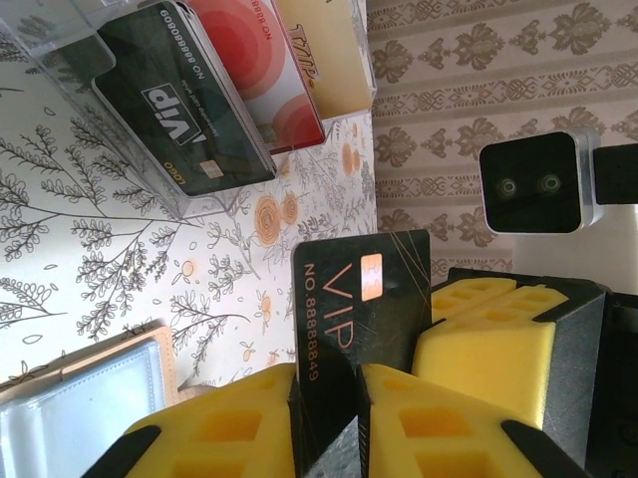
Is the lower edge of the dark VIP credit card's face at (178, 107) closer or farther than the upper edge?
farther
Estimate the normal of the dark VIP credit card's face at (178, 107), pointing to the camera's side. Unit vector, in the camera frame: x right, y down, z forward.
[-0.03, 0.79, -0.61]
